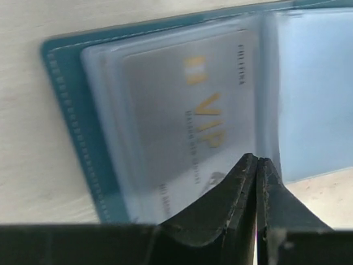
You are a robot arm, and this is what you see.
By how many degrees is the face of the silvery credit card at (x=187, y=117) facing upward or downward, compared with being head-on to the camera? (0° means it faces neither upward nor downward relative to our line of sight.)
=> 25° down
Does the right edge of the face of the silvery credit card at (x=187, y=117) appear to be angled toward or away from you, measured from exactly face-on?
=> away
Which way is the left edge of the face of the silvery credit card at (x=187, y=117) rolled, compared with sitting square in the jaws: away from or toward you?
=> toward
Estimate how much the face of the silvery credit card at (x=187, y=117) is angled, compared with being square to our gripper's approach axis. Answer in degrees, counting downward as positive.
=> -21
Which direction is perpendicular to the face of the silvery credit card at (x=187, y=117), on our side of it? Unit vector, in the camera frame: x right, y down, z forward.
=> x=0.34, y=0.43, z=-0.84
